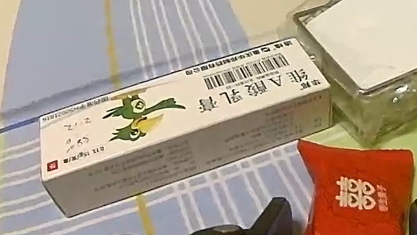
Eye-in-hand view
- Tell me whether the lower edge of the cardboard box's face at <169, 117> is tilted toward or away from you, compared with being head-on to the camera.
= toward me
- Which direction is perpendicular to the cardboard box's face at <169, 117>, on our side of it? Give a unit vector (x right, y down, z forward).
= x=-0.15, y=-0.67, z=-0.73
